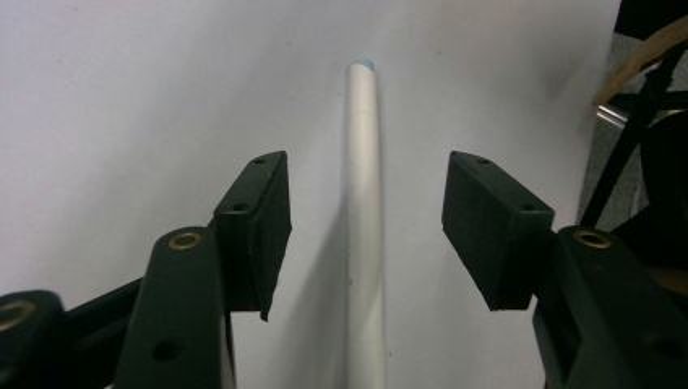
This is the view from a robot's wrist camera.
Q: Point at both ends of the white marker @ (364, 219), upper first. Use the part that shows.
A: (362, 60) and (367, 388)
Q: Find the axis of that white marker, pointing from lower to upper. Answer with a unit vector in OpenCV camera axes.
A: x=0.00, y=-0.95, z=0.30
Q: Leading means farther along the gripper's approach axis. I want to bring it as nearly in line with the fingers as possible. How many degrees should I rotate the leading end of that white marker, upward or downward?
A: Turn it downward by 55 degrees
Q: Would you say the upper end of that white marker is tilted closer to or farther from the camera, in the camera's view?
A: Farther from the camera
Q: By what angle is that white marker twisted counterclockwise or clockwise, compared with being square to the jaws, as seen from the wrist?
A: 0 degrees
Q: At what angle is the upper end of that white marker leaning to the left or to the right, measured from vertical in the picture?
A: To the left by 1 degree
